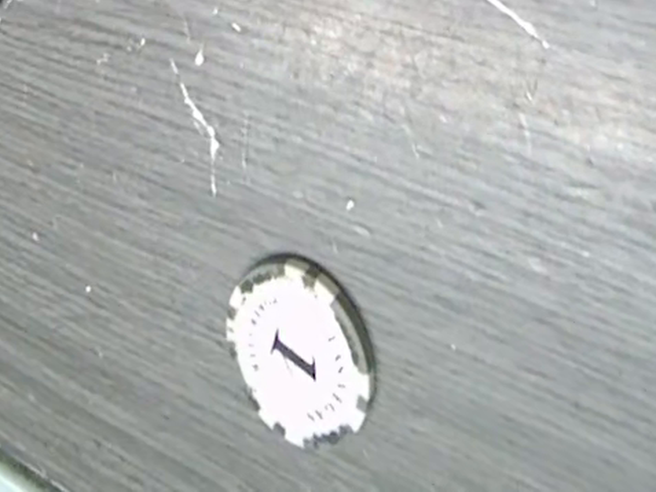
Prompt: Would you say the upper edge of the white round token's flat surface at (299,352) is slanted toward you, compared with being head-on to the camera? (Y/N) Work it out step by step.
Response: Normal (right, down, forward): (-0.49, 0.43, -0.76)
Result: Y

